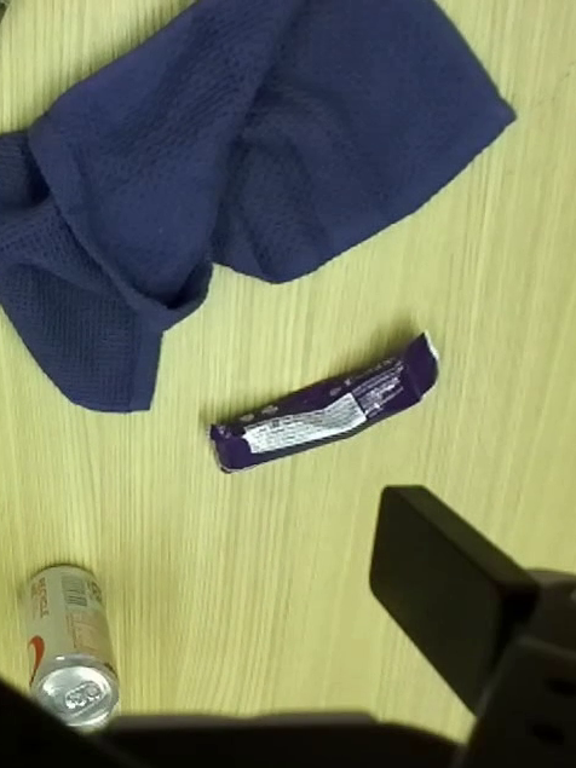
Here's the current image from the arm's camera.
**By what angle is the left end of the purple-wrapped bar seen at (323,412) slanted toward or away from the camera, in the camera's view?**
Toward by 6°

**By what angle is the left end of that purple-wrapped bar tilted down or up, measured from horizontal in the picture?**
Down by 22°

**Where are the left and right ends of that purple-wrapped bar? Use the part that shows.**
(214,456) and (443,364)

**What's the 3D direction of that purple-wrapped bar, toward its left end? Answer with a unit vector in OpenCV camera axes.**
(-0.91, 0.40, -0.09)

